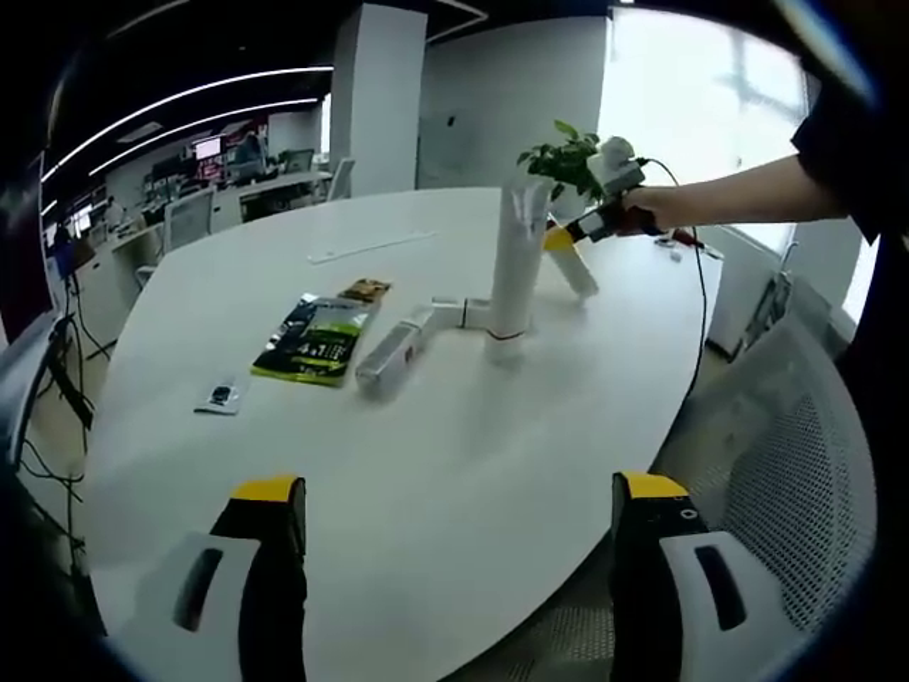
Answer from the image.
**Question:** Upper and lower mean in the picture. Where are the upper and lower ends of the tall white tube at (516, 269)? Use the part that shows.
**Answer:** (530, 175) and (499, 362)

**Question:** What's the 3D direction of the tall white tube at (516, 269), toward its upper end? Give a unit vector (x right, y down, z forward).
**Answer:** x=0.06, y=-0.81, z=-0.58

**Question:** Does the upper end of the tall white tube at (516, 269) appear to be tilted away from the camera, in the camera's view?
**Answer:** No

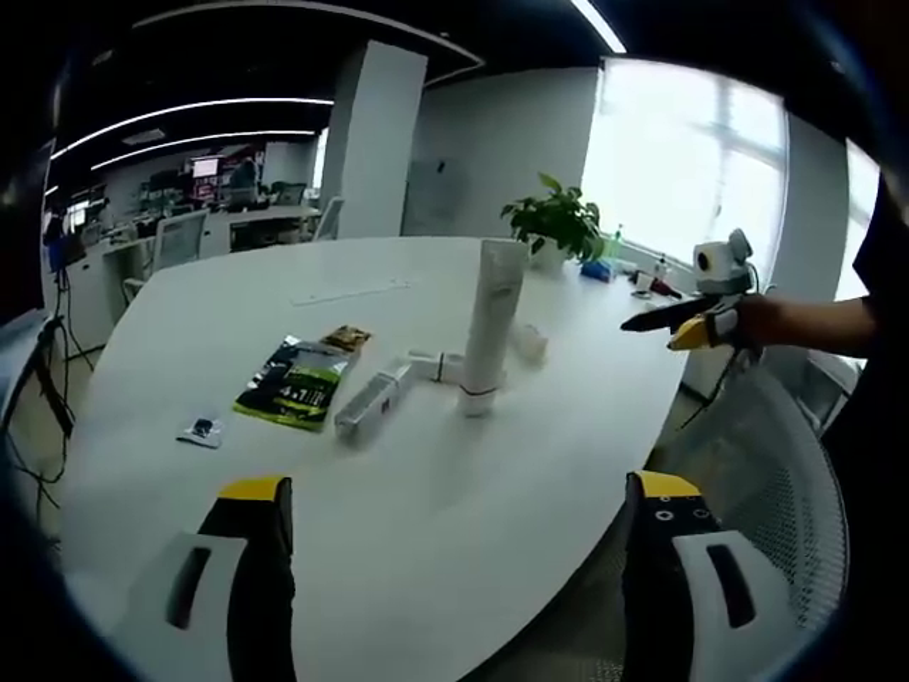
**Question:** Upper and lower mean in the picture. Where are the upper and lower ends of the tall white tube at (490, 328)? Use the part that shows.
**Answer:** (507, 240) and (472, 416)

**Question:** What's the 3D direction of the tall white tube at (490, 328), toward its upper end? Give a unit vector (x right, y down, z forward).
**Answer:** x=0.13, y=-0.89, z=-0.44

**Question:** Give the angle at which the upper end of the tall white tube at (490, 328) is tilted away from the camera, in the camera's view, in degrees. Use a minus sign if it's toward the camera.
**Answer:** -25

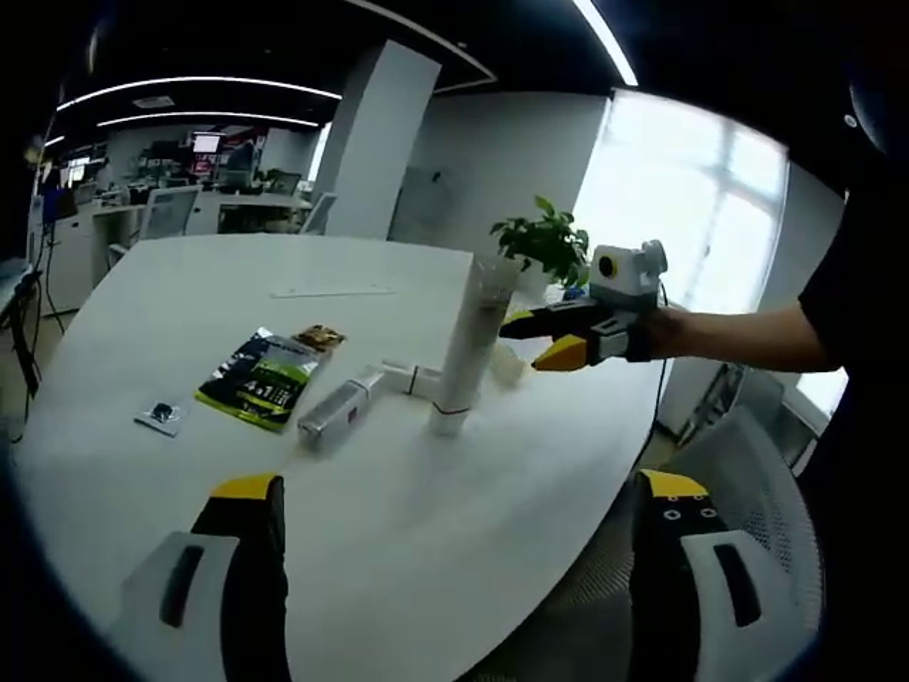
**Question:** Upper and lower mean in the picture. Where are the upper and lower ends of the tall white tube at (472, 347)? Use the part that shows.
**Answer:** (499, 257) and (443, 435)

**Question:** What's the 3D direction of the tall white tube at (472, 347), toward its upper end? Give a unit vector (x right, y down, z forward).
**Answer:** x=0.25, y=-0.88, z=-0.40

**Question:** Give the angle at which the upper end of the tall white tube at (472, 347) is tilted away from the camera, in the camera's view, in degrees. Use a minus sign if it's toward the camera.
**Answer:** -26

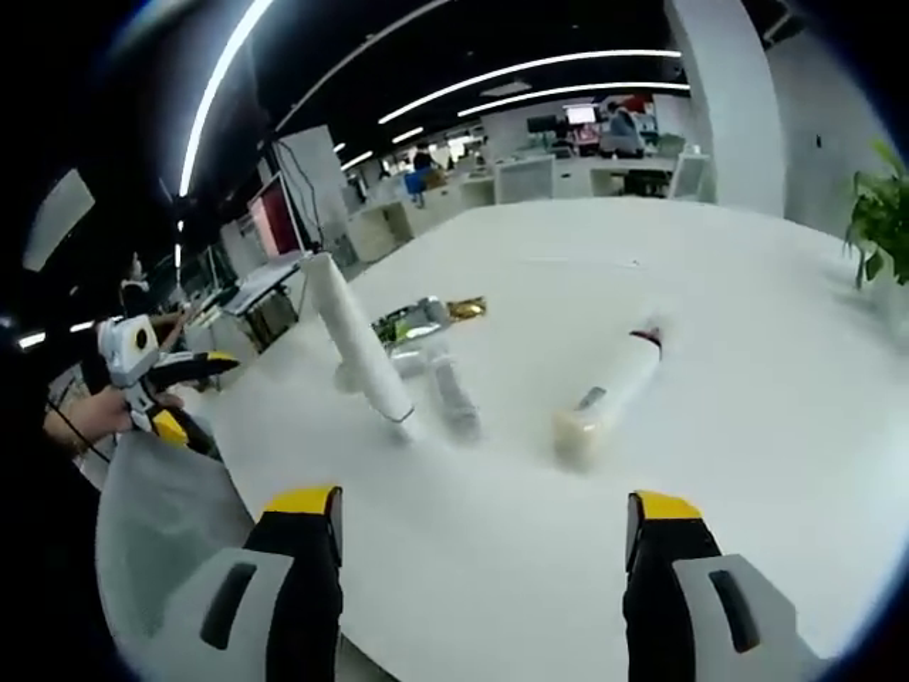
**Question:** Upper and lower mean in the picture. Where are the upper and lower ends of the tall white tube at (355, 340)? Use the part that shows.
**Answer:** (312, 258) and (405, 420)

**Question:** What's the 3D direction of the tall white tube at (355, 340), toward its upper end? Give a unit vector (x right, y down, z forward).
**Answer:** x=-0.32, y=-0.80, z=-0.51

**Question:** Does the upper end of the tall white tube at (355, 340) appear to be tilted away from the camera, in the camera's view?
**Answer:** No

